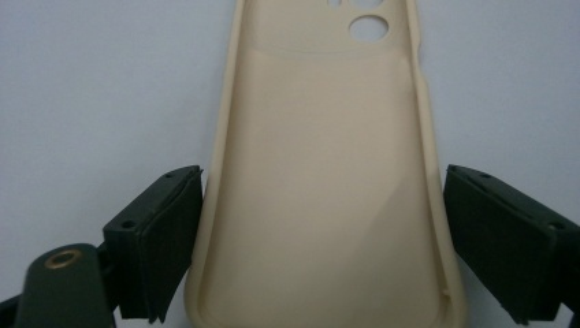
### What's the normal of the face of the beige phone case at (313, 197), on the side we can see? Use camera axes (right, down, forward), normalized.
[-0.07, -0.41, -0.91]

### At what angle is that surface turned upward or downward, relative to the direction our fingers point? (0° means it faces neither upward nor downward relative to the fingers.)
42° up

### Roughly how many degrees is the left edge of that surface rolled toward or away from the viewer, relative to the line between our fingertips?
4° away

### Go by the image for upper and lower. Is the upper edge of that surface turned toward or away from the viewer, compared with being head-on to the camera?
away

